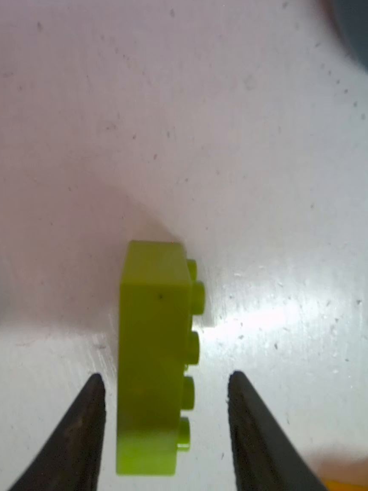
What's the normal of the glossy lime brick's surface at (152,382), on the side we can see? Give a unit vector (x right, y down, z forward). (0.11, 0.32, -0.94)
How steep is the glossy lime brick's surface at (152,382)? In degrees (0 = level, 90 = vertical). 1°
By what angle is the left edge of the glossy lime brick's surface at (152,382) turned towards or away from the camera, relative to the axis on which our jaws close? towards by 1°
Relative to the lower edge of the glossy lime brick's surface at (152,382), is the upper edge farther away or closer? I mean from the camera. closer
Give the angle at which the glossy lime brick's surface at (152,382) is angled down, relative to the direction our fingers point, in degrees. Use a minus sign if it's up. -11
